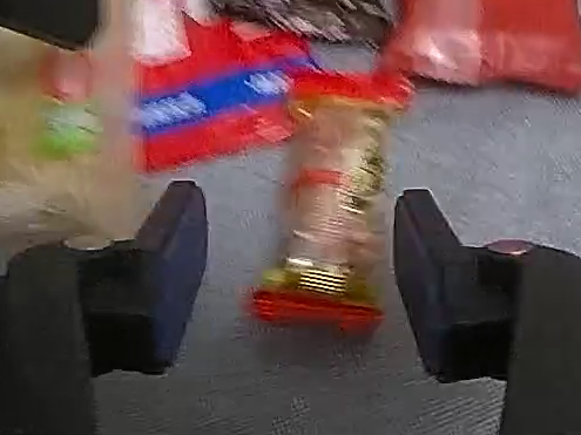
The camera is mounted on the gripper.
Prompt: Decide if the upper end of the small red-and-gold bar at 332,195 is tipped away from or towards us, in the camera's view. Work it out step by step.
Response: Ends: upper 341,59; lower 322,330
Axis, lower to upper (right, down, forward): x=0.09, y=-0.85, z=0.51
Result: away from us

